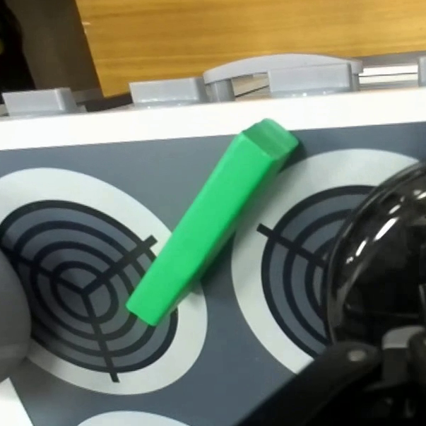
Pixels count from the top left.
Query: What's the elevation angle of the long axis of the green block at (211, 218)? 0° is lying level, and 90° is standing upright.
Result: 0 deg
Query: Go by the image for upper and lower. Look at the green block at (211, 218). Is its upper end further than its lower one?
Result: nope
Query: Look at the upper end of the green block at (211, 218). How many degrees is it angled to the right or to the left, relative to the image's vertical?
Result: 35 deg right
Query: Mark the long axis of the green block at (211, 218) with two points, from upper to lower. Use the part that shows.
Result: (276, 123) and (141, 319)
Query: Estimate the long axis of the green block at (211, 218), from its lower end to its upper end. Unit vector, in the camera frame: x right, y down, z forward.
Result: [0.46, -0.70, -0.54]
